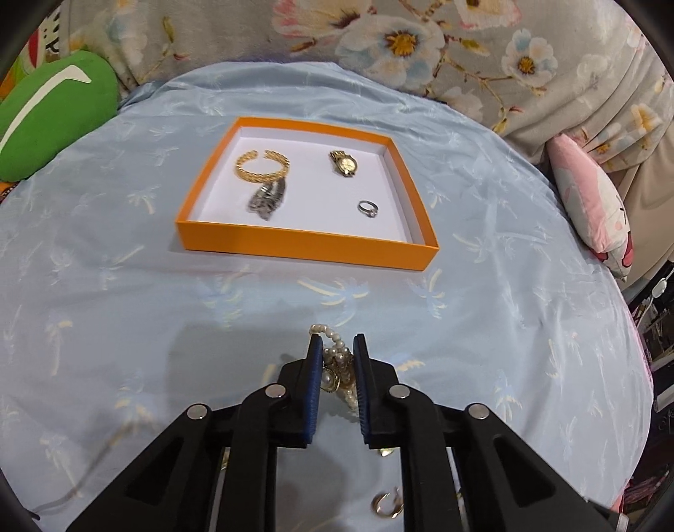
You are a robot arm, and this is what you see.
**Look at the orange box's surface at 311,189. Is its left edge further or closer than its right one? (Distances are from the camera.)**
Closer.

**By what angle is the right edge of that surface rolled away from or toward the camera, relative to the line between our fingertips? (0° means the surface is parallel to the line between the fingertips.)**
12° away from the camera.

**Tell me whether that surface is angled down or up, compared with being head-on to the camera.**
Up.

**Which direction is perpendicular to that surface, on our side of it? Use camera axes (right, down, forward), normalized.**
x=0.21, y=-0.59, z=-0.78

